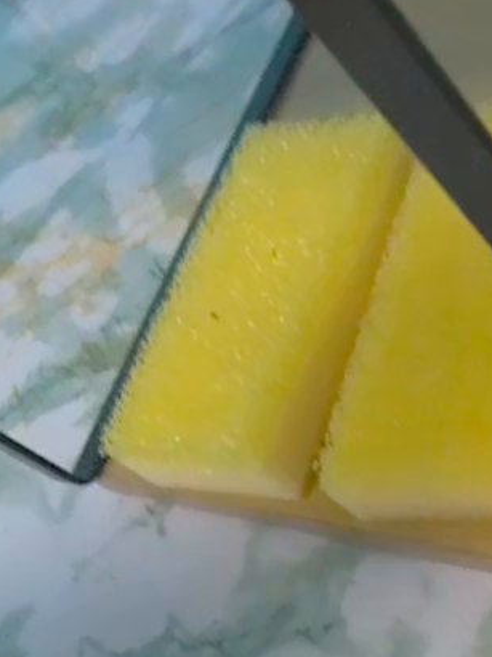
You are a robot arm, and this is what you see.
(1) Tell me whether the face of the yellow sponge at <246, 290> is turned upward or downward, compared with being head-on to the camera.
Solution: upward
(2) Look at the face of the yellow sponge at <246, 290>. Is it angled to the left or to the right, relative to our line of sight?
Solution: to the left
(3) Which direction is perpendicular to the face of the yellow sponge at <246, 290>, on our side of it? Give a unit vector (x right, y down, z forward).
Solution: [-0.68, -0.56, -0.48]
